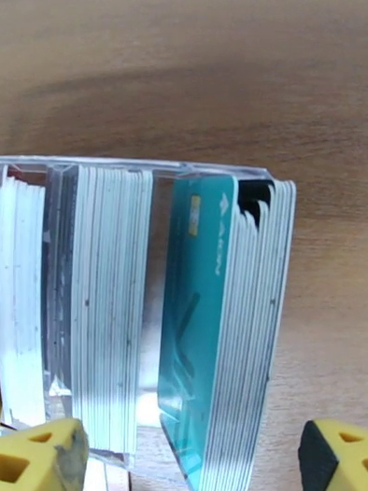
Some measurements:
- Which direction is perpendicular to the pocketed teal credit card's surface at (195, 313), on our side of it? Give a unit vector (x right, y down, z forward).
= (-0.94, -0.06, -0.33)
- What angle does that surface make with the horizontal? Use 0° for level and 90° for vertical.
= 66°
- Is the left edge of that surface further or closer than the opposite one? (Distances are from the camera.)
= further
